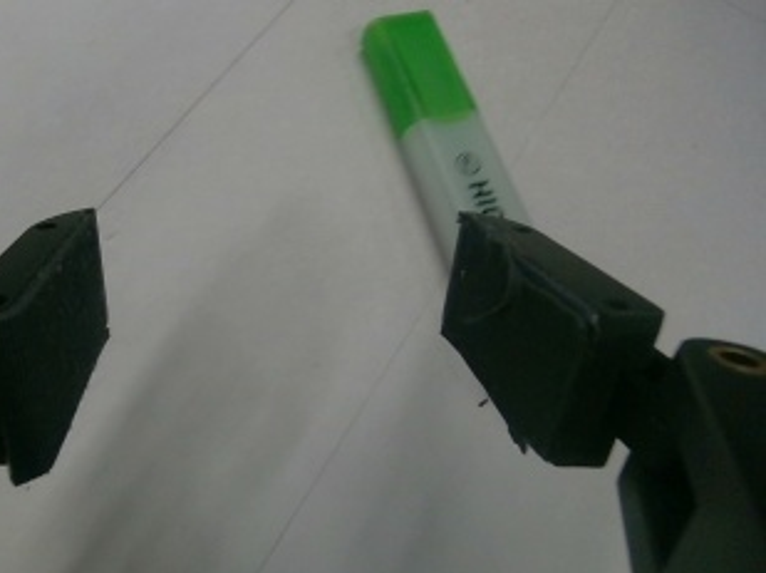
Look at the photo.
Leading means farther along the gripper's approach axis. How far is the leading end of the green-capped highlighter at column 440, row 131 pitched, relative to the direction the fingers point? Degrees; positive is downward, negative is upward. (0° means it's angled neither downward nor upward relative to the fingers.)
-56
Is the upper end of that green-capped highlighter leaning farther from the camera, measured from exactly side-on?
yes
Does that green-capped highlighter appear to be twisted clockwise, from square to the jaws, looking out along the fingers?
no
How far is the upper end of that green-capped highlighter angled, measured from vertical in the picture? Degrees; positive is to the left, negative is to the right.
25
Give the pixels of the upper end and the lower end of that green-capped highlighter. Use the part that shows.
column 386, row 13 and column 492, row 243
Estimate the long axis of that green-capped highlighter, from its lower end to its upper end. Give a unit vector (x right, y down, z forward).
x=-0.35, y=-0.92, z=0.20
